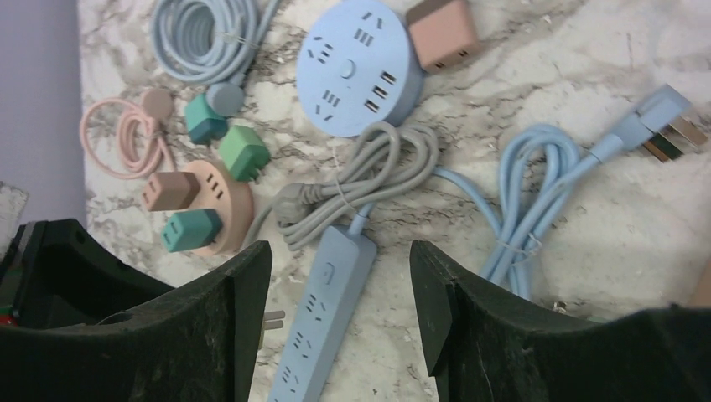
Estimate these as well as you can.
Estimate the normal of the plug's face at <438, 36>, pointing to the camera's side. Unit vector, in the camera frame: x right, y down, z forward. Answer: (-0.52, 0.14, -0.84)
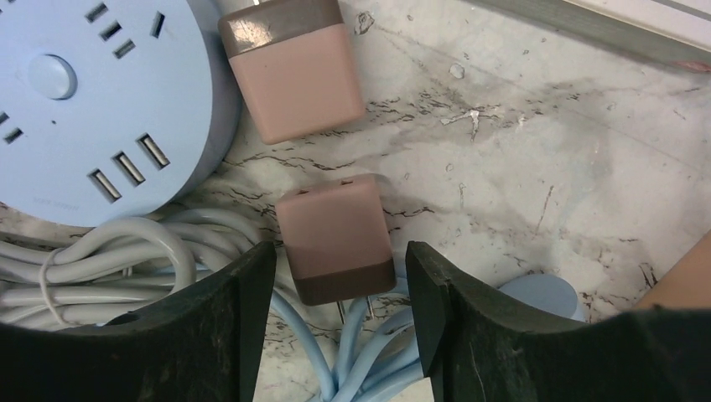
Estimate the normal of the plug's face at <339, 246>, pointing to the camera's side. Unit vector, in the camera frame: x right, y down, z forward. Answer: (-0.05, 0.21, -0.98)
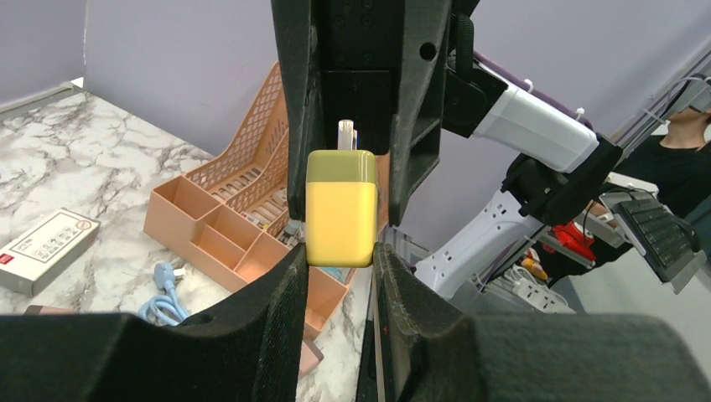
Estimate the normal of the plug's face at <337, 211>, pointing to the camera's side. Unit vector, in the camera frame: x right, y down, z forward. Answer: (-0.06, -0.17, -0.98)
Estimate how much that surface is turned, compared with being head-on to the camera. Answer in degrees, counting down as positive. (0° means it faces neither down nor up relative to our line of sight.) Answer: -8
